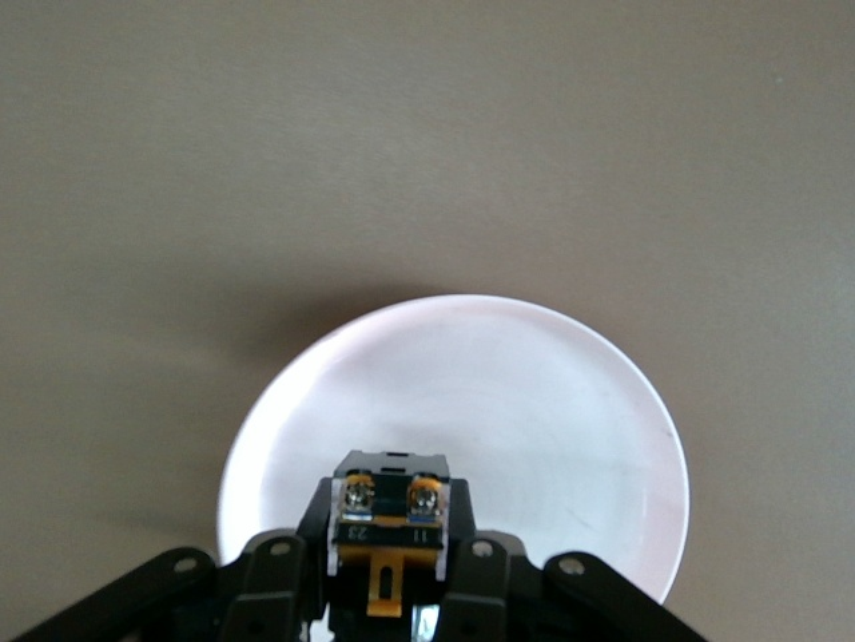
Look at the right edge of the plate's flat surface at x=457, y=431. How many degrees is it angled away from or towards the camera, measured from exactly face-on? away by 8 degrees
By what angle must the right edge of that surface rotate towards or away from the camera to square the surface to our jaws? turn it towards the camera by 4 degrees
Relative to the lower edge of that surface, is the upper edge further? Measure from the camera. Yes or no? no
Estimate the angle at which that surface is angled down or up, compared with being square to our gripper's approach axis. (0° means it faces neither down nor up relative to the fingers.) down by 4 degrees
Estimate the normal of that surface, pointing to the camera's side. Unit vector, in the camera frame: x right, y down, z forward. [0.08, 0.17, -0.98]
